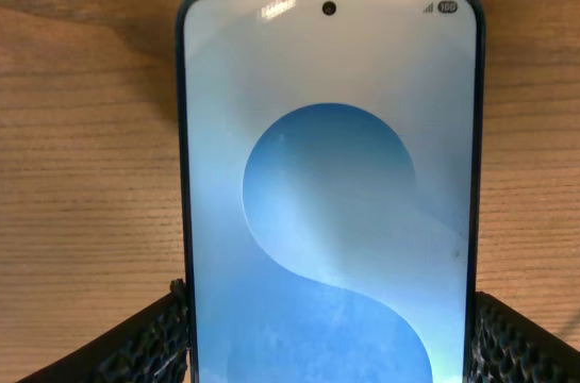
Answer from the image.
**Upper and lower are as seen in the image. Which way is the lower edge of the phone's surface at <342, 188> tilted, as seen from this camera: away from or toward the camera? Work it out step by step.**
Normal (right, down, forward): x=-0.09, y=0.19, z=-0.98
Result: away

